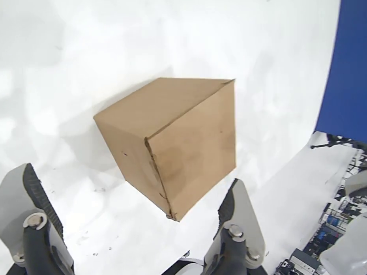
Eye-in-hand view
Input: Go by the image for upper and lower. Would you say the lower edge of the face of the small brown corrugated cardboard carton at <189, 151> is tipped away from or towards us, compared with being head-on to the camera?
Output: Away
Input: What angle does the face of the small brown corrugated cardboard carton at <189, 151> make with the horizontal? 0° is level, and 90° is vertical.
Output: 1 deg
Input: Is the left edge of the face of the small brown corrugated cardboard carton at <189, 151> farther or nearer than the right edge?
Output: Nearer
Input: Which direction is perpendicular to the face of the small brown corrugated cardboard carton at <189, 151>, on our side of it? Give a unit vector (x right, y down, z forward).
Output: [0.71, 0.24, -0.66]
